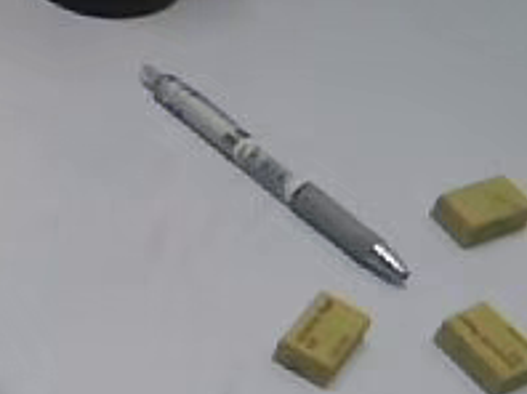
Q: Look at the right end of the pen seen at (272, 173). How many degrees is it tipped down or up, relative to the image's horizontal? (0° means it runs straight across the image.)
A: down by 38 degrees
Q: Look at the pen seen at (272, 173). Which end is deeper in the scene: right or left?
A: left
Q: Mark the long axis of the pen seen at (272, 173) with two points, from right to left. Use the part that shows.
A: (407, 279) and (141, 69)
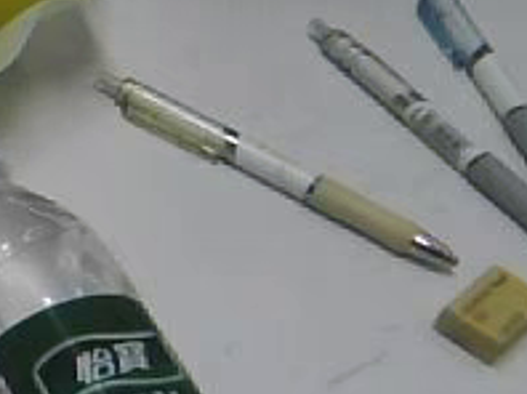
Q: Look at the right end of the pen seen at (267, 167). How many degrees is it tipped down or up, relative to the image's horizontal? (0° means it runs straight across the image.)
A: down by 27 degrees
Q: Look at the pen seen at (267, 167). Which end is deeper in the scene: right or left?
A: left
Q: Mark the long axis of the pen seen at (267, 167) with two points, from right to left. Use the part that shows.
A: (455, 263) and (96, 80)
